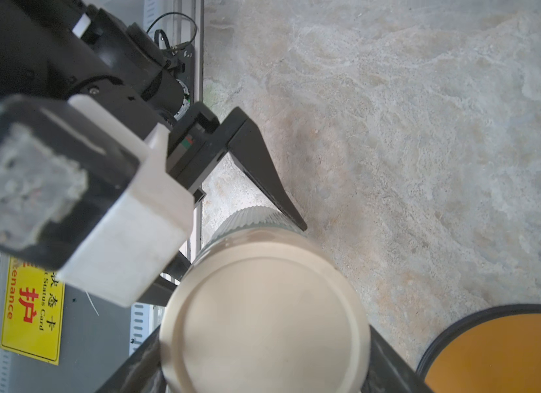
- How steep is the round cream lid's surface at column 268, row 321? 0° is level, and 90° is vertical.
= 23°
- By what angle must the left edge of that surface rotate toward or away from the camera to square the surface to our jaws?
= 0°
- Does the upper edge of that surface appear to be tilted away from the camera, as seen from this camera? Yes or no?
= no
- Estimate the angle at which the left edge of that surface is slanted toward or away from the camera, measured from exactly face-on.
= toward the camera by 1°
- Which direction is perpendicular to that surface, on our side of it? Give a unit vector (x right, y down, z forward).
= [0.02, 0.10, -1.00]
